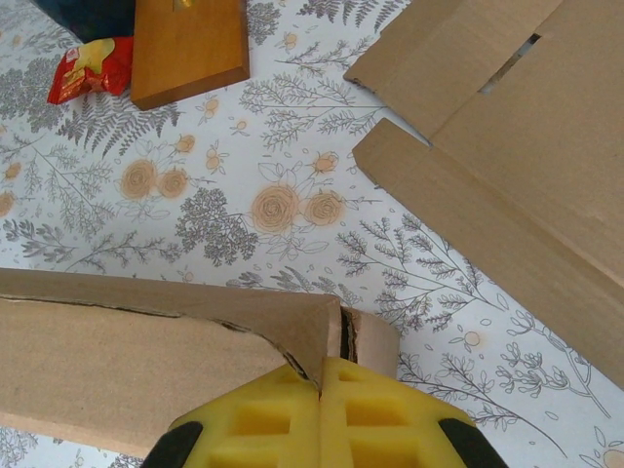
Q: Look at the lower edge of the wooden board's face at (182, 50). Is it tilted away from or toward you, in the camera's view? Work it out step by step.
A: Normal (right, down, forward): [-0.29, -0.25, -0.92]
Result: Toward.
